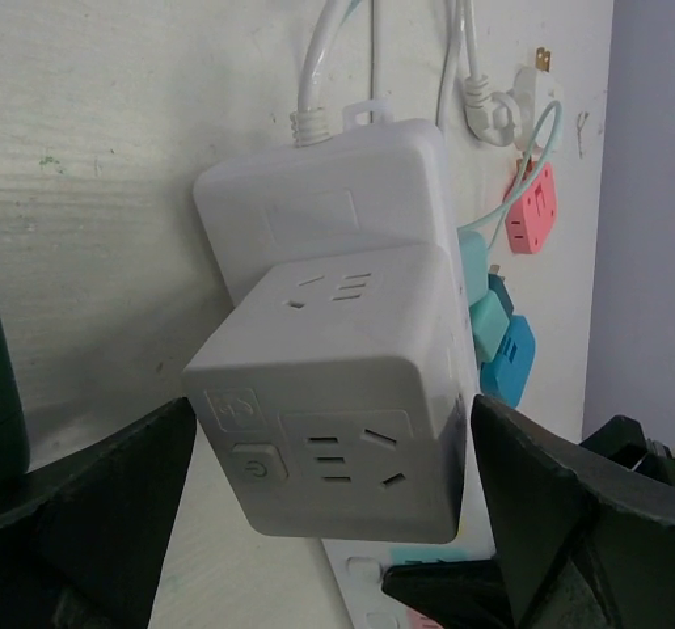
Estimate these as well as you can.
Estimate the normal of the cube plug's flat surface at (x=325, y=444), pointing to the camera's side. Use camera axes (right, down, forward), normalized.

(-0.22, 0.47, -0.85)

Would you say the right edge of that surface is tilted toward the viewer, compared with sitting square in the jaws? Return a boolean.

True

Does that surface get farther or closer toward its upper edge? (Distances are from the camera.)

Closer

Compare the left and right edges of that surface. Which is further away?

Left

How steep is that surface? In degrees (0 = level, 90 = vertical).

65 degrees

